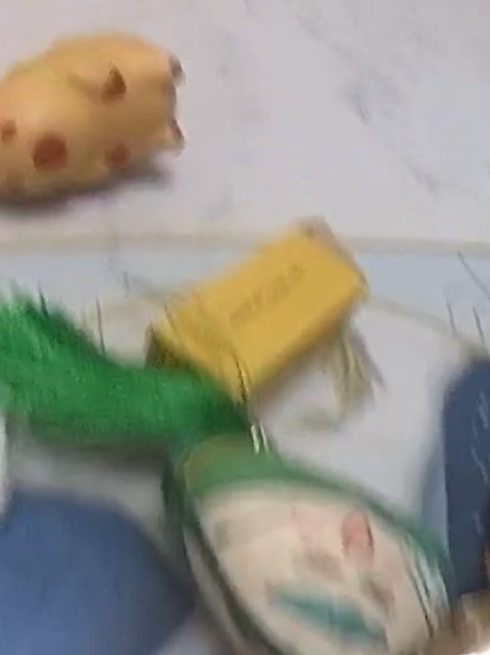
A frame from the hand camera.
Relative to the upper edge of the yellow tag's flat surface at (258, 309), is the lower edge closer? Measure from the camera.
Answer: yes
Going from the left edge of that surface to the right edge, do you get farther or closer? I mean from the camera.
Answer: farther
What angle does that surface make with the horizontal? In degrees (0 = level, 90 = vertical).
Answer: 1°
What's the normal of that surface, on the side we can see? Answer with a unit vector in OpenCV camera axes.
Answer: x=0.31, y=-0.65, z=-0.70
